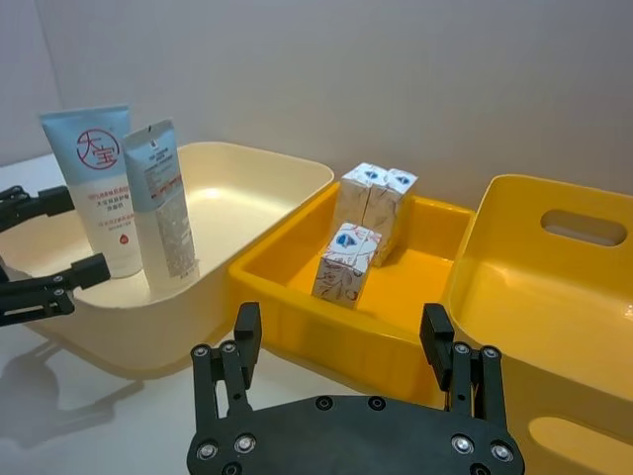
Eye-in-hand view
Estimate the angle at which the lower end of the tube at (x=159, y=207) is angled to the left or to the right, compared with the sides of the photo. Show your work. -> Ends: lower (x=172, y=290); upper (x=146, y=121)
Result: 9 deg right
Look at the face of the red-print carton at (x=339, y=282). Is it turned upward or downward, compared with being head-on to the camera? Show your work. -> Normal (right, down, forward): [-0.32, 0.47, -0.82]
Result: Down
